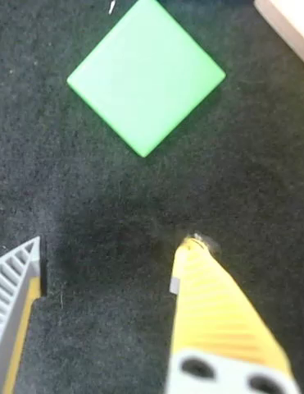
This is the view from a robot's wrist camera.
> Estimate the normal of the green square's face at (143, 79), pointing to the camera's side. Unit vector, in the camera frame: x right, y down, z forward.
[0.17, 0.15, -0.97]
